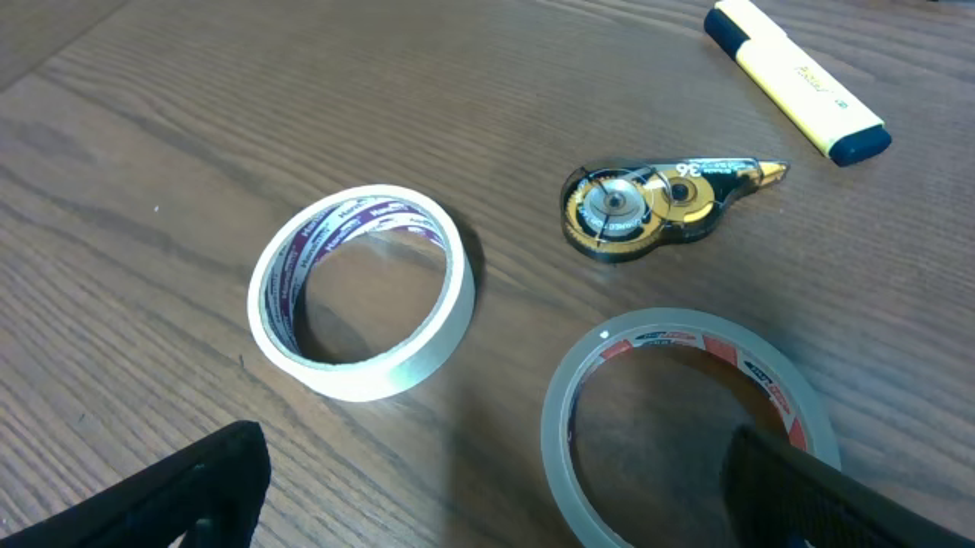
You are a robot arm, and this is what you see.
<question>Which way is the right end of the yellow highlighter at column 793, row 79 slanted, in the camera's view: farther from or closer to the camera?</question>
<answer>closer</answer>
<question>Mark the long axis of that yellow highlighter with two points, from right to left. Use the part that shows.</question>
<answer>column 874, row 156 and column 715, row 5</answer>
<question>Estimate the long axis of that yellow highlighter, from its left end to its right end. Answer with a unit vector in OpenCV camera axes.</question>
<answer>[0.32, 0.80, -0.51]</answer>
